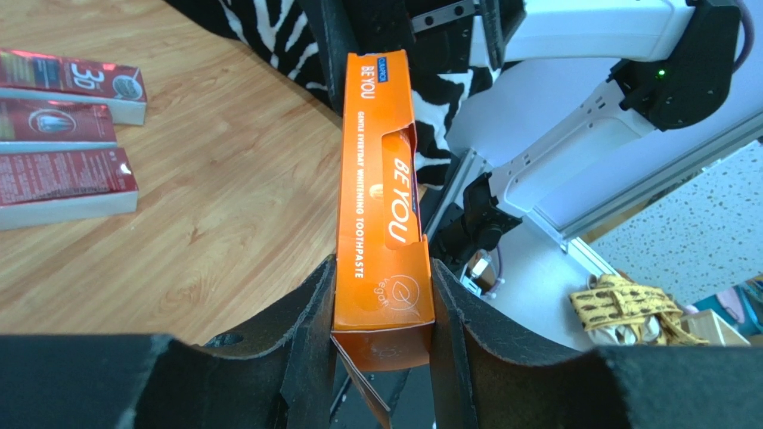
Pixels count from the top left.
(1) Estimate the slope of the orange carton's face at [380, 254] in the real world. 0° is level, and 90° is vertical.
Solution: 34 degrees
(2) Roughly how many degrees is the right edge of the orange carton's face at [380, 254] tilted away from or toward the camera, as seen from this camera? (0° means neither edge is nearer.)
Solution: toward by 3 degrees
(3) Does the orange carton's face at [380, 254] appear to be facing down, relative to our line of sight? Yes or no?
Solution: no
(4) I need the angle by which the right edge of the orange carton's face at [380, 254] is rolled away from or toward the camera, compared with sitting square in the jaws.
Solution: toward by 2 degrees
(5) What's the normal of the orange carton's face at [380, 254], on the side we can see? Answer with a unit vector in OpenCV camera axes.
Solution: [-0.05, -0.62, -0.78]
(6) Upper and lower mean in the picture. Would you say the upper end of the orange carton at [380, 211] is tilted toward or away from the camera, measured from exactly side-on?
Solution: away
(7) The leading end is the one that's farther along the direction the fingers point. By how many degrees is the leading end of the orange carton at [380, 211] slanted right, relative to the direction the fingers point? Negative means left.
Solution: -1
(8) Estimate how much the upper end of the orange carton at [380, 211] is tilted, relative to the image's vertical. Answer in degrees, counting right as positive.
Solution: 0
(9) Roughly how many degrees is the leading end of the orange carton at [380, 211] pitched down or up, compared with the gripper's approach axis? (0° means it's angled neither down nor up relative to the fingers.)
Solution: up by 4 degrees
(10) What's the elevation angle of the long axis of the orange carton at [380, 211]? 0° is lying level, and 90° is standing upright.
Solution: 0 degrees
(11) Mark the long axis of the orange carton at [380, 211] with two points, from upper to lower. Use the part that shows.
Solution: [379, 51] and [381, 370]
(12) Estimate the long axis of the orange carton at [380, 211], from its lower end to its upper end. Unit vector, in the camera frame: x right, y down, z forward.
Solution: [-0.01, -0.80, 0.60]
